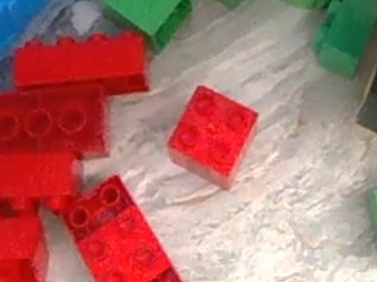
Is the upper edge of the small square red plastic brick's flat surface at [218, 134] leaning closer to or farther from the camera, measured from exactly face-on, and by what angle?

Farther by 11°

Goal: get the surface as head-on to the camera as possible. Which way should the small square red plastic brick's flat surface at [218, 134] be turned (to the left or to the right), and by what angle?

Turn it right by 2°

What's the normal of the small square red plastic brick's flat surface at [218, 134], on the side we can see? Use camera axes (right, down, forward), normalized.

(-0.07, -0.19, -0.98)

